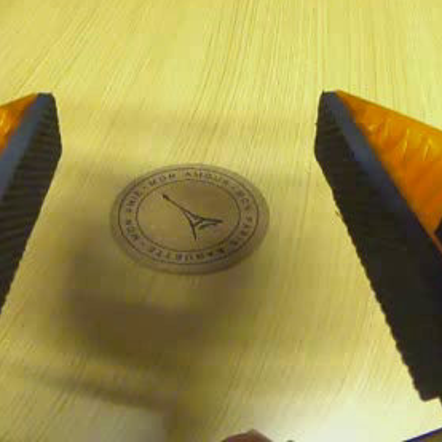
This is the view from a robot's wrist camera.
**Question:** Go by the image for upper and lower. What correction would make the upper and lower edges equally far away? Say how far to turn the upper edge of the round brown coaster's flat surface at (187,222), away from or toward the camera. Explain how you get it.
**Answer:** Normal (right, down, forward): [0.03, -0.35, -0.94]
Result: turn it 20° toward the camera

